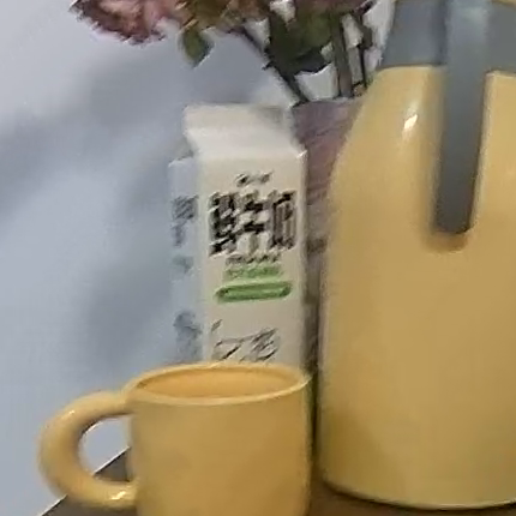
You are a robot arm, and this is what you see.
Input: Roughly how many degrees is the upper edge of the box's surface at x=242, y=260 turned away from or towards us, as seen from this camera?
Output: 3 degrees towards us.
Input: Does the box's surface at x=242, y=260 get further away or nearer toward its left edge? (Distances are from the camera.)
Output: Nearer.
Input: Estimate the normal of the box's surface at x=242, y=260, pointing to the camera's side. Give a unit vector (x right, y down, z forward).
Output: (0.26, 0.05, -0.96)
